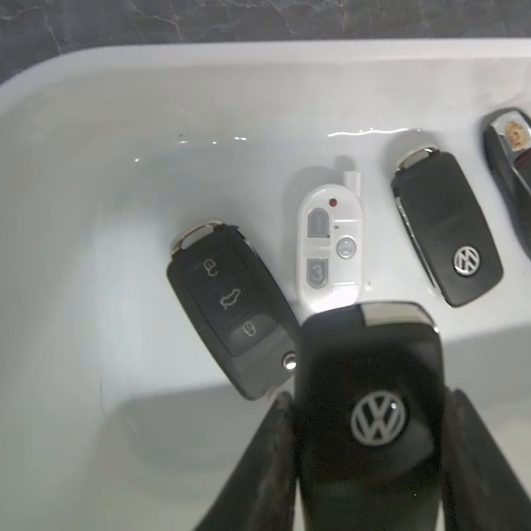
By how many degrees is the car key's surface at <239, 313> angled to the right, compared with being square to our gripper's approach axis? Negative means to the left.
13

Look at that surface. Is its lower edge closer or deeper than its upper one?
deeper

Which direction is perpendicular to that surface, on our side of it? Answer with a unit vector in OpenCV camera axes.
[-0.05, 0.17, -0.98]

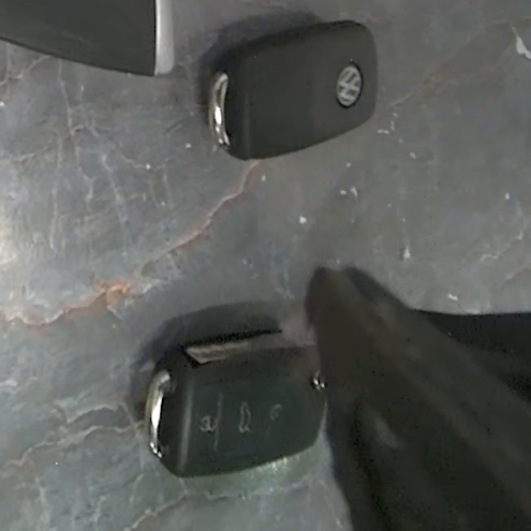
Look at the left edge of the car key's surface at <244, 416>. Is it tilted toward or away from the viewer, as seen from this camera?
toward

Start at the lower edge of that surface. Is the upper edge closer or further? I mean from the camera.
closer

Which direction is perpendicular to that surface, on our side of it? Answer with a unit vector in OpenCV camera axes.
[0.73, 0.36, -0.58]

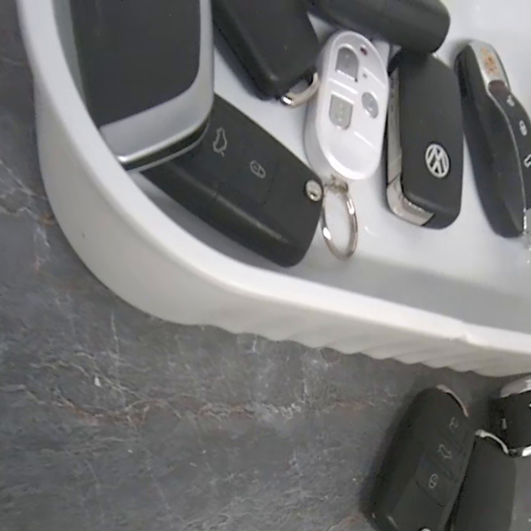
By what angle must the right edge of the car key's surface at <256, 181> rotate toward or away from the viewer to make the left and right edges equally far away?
turn it toward the viewer by 31 deg

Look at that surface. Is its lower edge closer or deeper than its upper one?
closer

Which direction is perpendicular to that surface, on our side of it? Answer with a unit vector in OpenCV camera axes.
[0.47, -0.36, -0.80]

